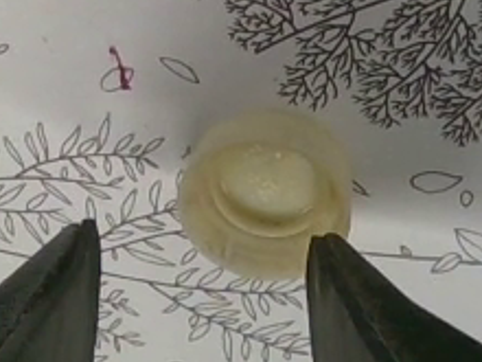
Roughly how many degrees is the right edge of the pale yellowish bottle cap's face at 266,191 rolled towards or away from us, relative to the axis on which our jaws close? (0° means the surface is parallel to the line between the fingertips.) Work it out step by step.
Normal (right, down, forward): (-0.13, 0.36, -0.92)
Line between the fingertips: (1.00, 0.00, 0.03)
Result: 9 deg towards
